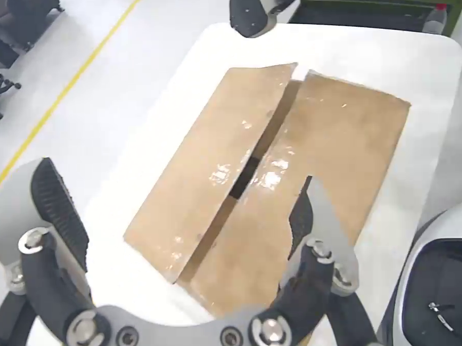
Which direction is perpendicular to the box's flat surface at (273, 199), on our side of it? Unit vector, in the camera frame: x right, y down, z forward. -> x=-0.24, y=-0.40, z=-0.89
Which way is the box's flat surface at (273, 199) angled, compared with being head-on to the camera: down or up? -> up
